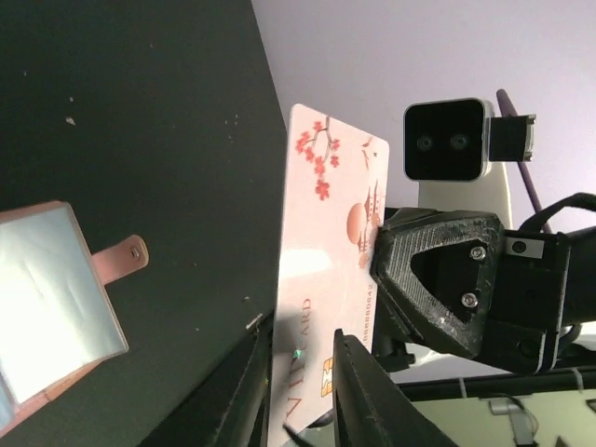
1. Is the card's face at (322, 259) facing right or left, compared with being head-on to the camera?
Right.
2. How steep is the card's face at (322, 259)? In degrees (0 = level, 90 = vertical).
29°.
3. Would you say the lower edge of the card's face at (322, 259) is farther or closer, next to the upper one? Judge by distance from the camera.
Farther.
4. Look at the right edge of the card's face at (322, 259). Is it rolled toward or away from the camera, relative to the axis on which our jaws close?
Away.
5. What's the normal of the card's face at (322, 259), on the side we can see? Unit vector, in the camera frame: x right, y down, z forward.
x=0.76, y=0.13, z=-0.63
